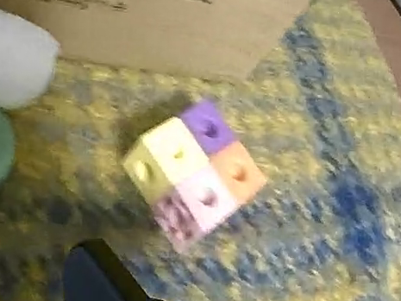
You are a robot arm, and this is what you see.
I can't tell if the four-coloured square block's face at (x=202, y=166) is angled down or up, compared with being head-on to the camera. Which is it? up
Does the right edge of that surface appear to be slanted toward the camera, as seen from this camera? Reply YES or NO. NO
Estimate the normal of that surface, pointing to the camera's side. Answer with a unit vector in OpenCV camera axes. [0.50, -0.47, -0.73]
